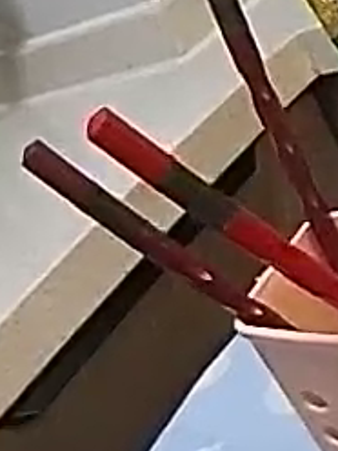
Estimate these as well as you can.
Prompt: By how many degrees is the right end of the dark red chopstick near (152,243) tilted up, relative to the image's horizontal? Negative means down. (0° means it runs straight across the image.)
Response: -36

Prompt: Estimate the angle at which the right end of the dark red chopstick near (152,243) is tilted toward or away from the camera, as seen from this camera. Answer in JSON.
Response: {"direction": "away", "degrees": 14}

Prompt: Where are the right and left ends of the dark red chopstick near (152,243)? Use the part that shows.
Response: (283,334) and (26,147)

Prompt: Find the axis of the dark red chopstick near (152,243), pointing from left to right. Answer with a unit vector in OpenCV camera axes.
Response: [0.80, 0.55, 0.24]

